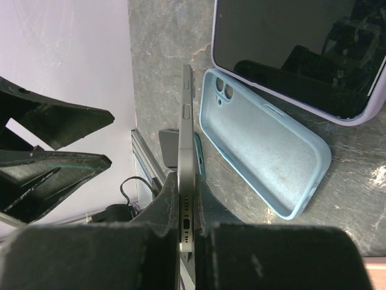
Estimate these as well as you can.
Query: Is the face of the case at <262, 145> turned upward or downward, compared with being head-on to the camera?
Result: Down
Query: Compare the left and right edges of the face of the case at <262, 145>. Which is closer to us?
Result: Right
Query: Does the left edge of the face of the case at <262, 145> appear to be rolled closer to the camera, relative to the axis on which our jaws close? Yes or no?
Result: No
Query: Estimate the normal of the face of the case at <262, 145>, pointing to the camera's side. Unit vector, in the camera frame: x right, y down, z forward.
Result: x=-0.89, y=0.20, z=-0.41
